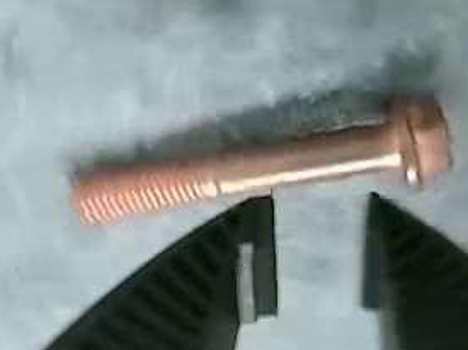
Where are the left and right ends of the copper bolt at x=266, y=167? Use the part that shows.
x=74, y=201 and x=449, y=136
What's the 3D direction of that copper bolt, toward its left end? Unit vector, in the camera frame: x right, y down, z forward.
(-0.98, 0.16, 0.15)
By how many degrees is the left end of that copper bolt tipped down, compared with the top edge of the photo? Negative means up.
10
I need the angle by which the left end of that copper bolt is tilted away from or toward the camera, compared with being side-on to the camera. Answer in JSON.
{"direction": "away", "degrees": 6}
